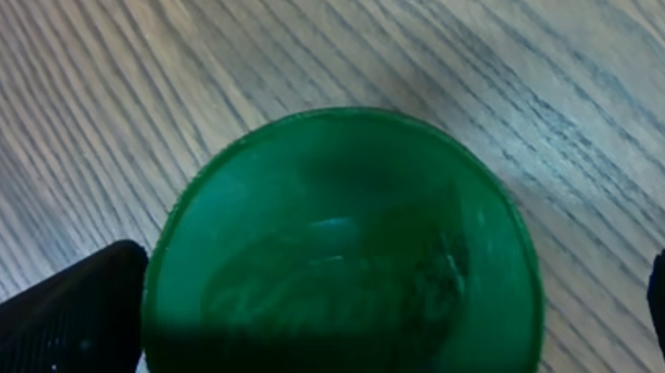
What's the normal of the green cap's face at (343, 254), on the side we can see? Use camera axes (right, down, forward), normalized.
(-0.11, 0.06, -0.99)
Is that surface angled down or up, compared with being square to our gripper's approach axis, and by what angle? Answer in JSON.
{"direction": "up", "degrees": 33}
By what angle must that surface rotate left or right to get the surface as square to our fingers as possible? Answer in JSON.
{"turn": "left", "degrees": 2}
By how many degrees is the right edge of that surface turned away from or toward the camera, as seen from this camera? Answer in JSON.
{"direction": "toward", "degrees": 5}
